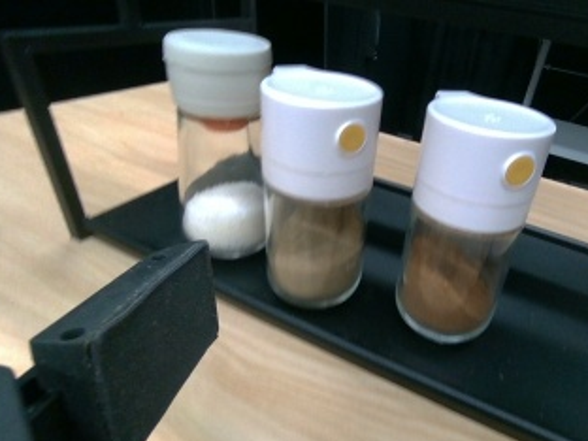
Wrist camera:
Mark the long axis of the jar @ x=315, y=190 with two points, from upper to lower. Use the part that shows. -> x=326, y=69 and x=305, y=307
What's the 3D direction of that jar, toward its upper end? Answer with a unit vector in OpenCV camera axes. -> (0.04, -0.82, -0.58)
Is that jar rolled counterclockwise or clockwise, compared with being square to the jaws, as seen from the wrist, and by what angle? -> clockwise by 9°
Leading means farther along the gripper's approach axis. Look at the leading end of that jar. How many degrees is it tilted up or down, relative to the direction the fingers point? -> down by 73°
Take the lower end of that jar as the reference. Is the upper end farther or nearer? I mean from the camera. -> nearer
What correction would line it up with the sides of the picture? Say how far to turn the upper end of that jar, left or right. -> turn it left by 5°
